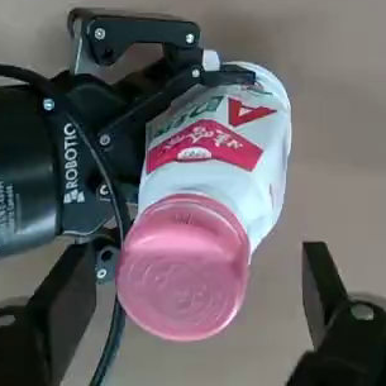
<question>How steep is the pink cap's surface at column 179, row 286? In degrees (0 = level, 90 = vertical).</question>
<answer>9°</answer>
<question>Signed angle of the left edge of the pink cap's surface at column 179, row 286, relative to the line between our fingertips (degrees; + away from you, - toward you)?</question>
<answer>5</answer>
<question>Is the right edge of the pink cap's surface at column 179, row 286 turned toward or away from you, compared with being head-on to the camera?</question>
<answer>toward me</answer>
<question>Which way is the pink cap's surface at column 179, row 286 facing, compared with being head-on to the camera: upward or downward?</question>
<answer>downward</answer>
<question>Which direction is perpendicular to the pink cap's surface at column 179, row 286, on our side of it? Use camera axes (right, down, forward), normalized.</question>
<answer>x=-0.16, y=0.27, z=-0.95</answer>
